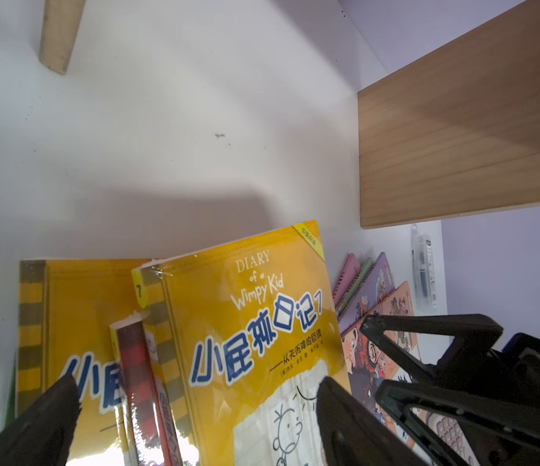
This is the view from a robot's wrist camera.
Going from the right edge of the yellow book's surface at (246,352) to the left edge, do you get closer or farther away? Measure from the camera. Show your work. Normal (right, down, forward): x=0.77, y=-0.16, z=-0.62
Result: closer
